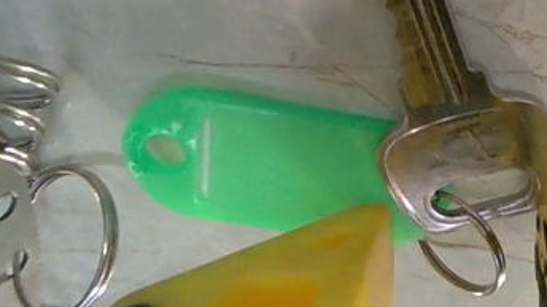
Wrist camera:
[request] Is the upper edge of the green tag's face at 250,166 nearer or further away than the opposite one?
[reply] nearer
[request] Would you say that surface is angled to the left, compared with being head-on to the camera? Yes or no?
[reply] yes
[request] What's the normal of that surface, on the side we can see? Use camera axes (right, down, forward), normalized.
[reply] (-0.34, 0.58, -0.74)
